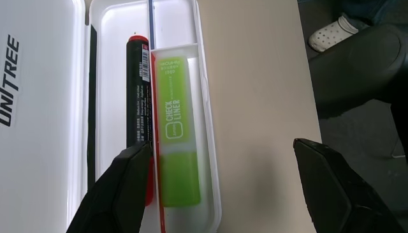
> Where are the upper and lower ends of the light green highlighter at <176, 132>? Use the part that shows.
<172, 57> and <181, 206>
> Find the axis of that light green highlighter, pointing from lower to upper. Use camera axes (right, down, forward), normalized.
(-0.09, -0.94, 0.33)
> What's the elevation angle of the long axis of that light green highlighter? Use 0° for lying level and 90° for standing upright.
1°.
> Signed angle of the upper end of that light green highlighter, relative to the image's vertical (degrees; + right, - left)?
-4
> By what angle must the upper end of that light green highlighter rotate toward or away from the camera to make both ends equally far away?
Turn it toward the camera by 17°.
